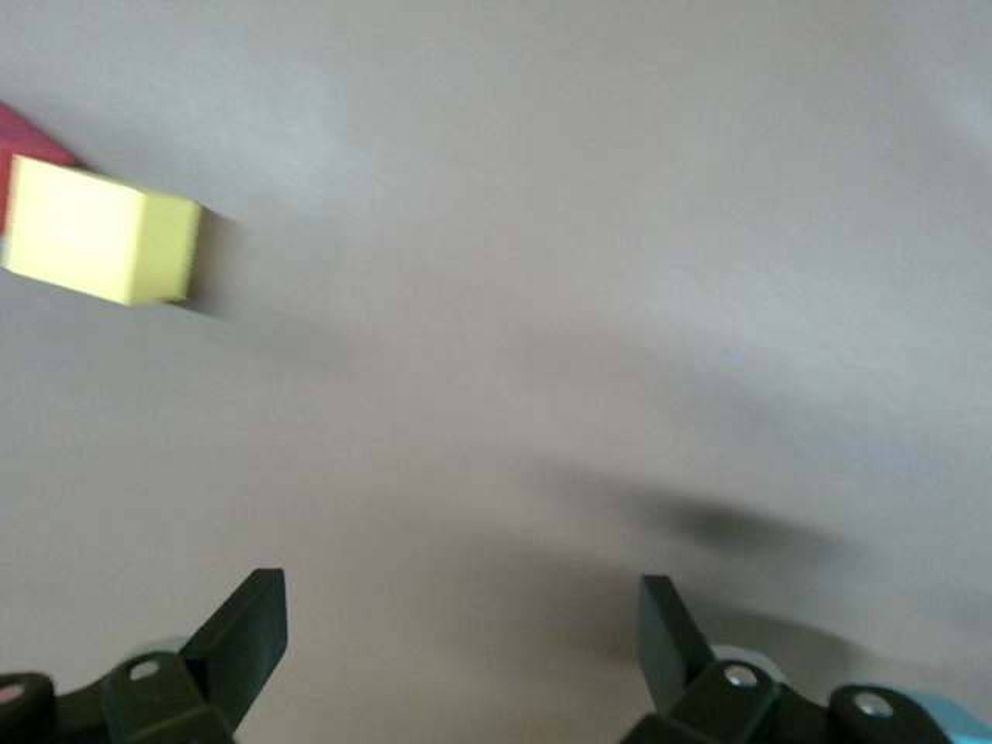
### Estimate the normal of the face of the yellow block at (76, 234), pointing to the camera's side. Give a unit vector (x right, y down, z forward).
x=0.02, y=0.18, z=-0.98

